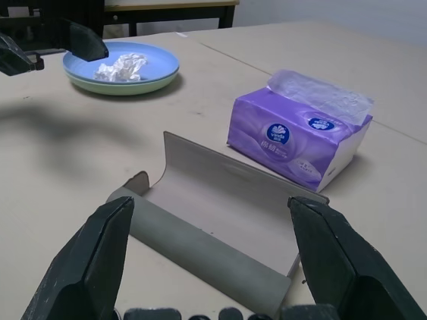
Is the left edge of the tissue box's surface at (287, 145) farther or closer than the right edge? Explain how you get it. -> Normal (right, down, forward): (-0.65, 0.28, -0.71)
Result: farther
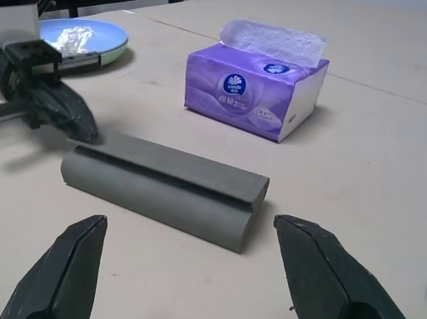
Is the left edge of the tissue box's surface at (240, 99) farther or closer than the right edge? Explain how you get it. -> Normal (right, down, forward): (-0.54, 0.34, -0.77)
Result: farther
